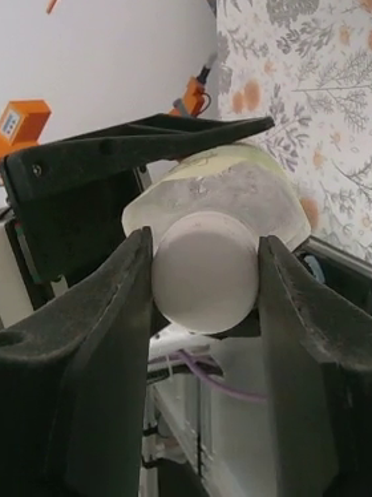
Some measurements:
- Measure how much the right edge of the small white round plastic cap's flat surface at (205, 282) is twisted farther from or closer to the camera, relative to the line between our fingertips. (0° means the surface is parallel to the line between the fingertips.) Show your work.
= Normal (right, down, forward): [-0.05, 0.31, -0.95]
Line between the fingertips: [1.00, 0.01, -0.05]
Result: 0°
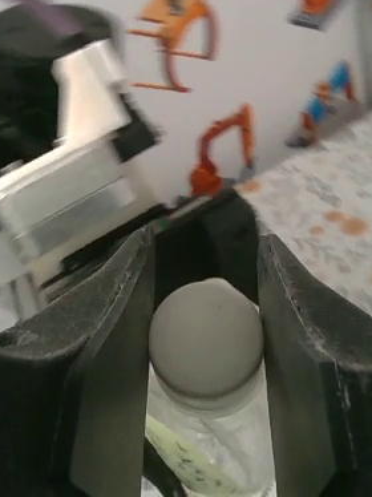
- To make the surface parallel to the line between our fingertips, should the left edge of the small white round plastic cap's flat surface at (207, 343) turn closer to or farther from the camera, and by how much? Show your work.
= Normal (right, down, forward): [-0.06, -0.53, -0.85]
Line between the fingertips: [1.00, 0.01, -0.06]
Result: Turn it closer to the camera by 1°
